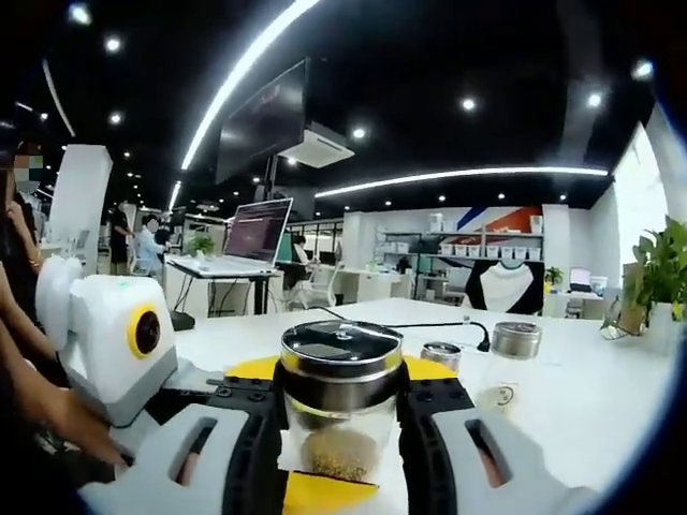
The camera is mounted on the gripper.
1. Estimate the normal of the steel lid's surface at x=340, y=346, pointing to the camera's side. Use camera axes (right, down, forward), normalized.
[0.03, -0.99, -0.11]
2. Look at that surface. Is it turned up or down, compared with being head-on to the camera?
Up.
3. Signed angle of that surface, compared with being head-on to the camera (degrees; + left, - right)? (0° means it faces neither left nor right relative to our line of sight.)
-3
